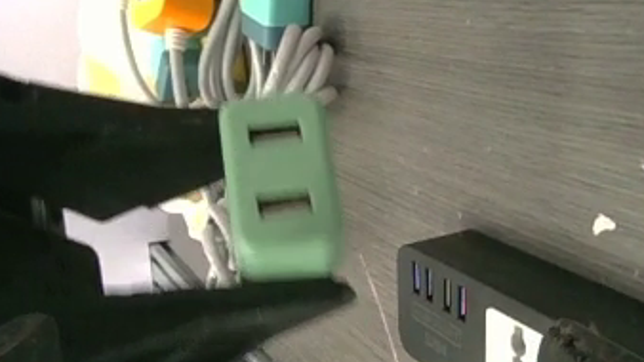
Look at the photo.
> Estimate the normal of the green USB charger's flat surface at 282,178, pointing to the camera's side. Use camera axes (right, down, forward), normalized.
x=0.01, y=-0.35, z=-0.94
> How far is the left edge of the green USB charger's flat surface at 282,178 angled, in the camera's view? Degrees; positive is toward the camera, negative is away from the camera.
-2
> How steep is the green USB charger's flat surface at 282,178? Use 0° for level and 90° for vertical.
71°
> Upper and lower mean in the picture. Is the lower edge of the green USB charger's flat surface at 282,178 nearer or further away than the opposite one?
nearer
